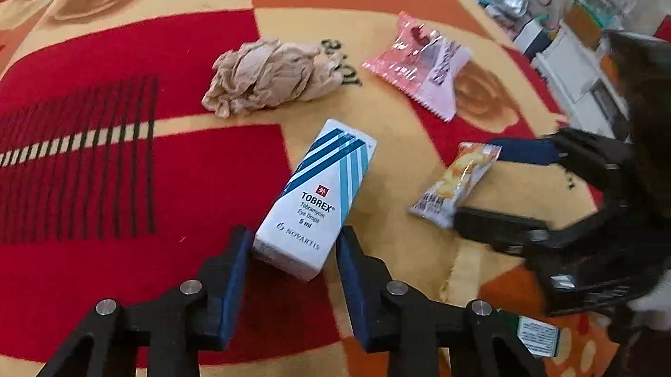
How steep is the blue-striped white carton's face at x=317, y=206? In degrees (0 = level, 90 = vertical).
2°

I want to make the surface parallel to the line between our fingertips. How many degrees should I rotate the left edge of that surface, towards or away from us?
Turn it 6° away from us

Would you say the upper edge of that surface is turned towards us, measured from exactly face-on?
Nope

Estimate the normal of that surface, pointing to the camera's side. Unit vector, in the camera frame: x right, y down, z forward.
(0.24, -0.43, -0.87)

